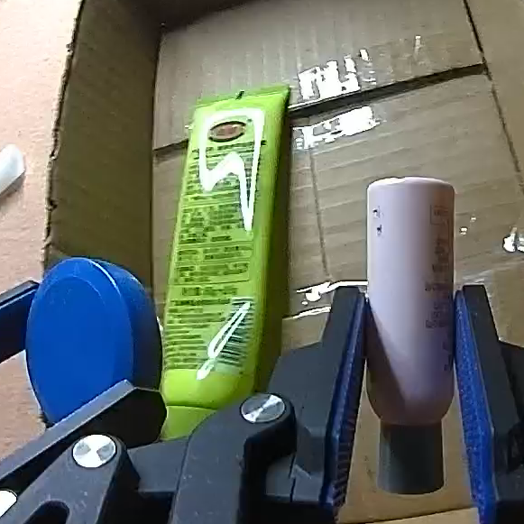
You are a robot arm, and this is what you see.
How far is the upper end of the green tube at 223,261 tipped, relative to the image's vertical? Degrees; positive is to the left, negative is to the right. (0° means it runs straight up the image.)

-6

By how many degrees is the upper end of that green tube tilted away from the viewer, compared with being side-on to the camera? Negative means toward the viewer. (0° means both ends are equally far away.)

22

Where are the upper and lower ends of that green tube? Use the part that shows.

249,80 and 209,442

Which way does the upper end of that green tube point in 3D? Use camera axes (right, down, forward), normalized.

(0.09, -0.93, 0.35)

